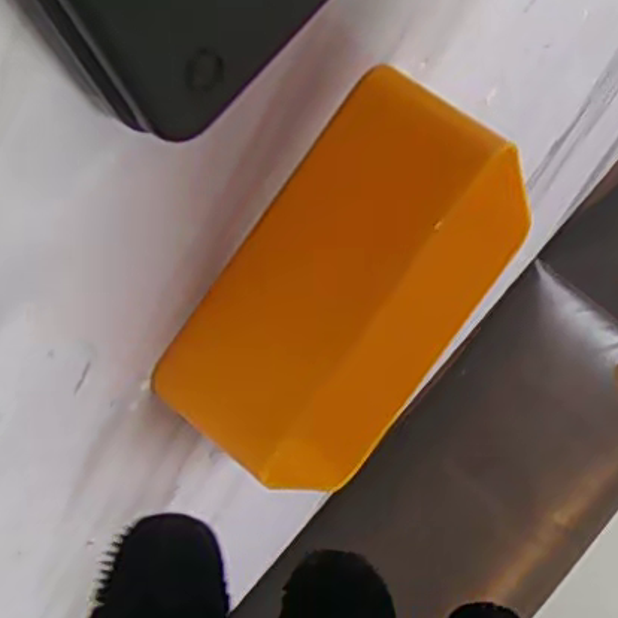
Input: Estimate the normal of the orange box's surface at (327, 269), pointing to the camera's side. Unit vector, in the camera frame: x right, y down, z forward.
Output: [-0.34, -0.25, -0.91]
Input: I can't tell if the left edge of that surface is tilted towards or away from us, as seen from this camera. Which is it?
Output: Away
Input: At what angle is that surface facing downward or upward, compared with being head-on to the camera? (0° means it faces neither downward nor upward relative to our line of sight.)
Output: Up by 18 degrees
